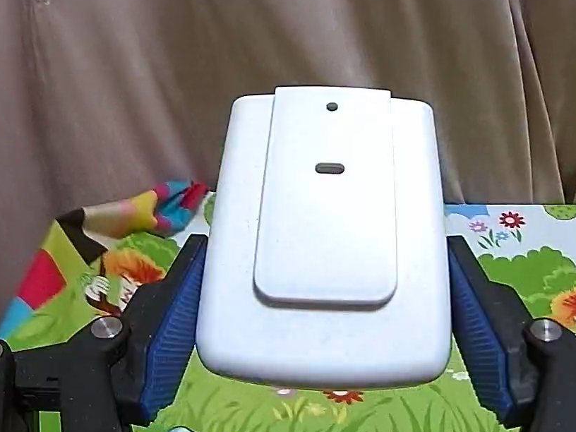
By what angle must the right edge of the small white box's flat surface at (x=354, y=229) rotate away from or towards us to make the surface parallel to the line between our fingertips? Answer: Turn it 3 degrees away from us
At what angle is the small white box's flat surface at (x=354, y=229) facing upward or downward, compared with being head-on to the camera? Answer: 21 degrees up
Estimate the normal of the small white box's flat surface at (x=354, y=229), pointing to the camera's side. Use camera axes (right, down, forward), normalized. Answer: [-0.10, -0.40, -0.91]
